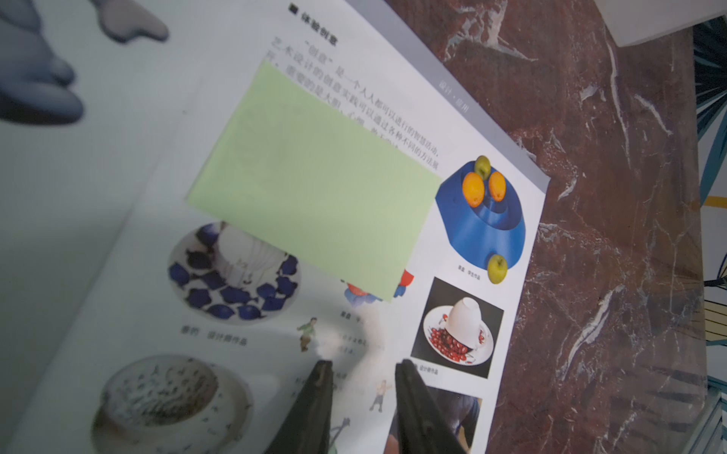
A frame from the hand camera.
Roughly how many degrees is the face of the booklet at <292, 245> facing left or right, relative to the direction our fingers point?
31° right.

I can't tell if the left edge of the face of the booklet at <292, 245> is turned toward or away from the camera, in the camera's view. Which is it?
Toward.

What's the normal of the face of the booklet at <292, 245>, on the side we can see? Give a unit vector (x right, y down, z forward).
[0.48, -0.01, -0.88]

